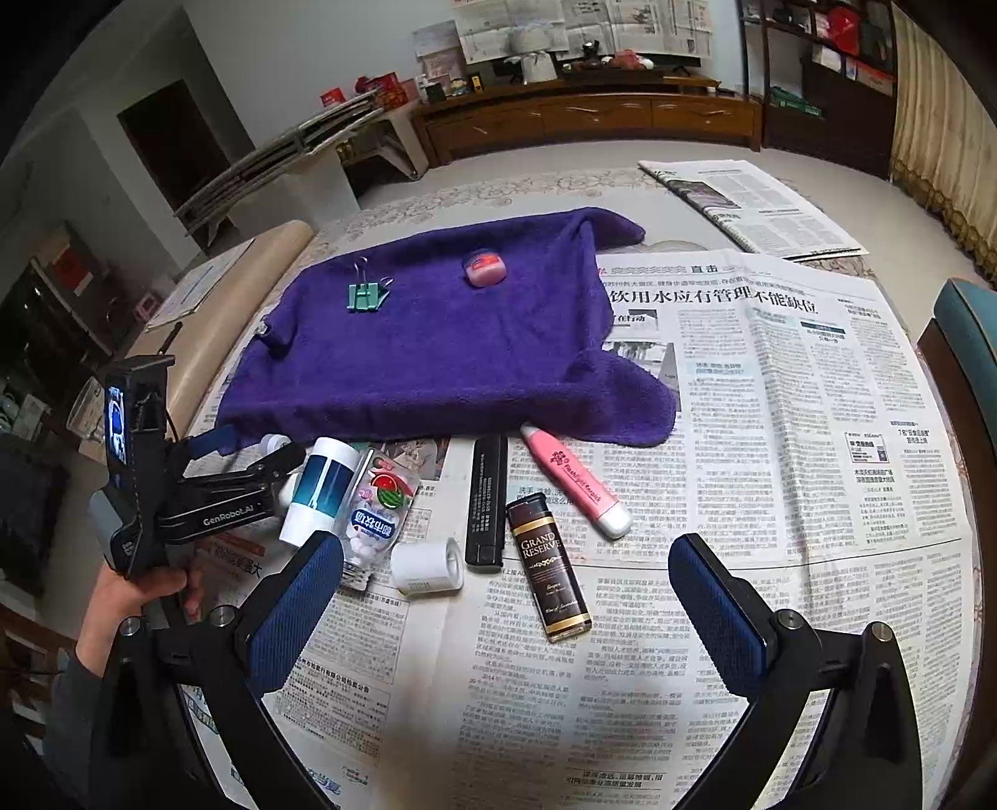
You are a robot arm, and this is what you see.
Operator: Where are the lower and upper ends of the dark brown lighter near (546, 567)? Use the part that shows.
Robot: (572, 636) and (521, 498)
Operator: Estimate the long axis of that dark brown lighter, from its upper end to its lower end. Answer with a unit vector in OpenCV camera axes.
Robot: x=0.28, y=0.74, z=-0.60
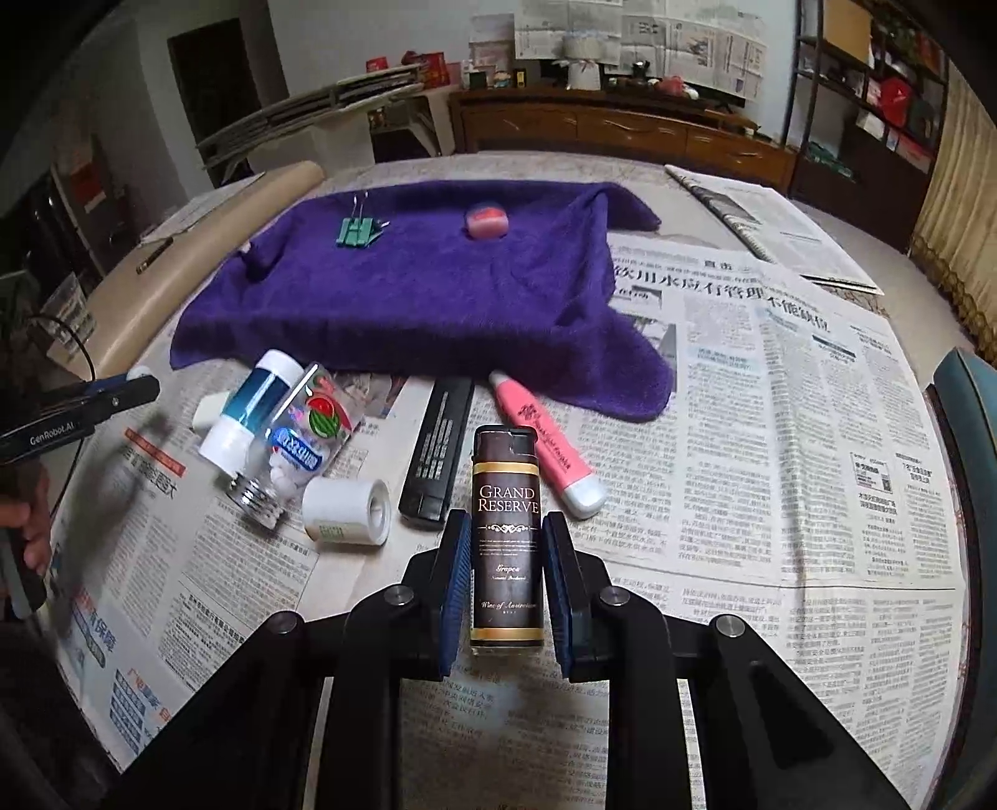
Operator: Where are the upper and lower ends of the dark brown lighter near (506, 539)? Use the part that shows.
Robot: (507, 425) and (504, 652)
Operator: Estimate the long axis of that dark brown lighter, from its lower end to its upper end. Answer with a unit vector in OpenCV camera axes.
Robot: x=0.02, y=-0.86, z=0.51
